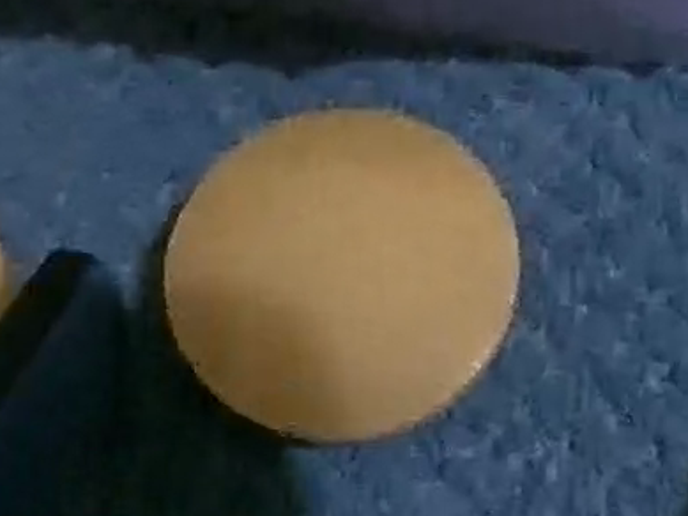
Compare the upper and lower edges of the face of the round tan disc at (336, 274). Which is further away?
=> The upper edge.
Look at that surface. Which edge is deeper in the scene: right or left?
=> The left edge.
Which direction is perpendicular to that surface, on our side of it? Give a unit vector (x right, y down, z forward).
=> [-0.19, -0.36, -0.91]
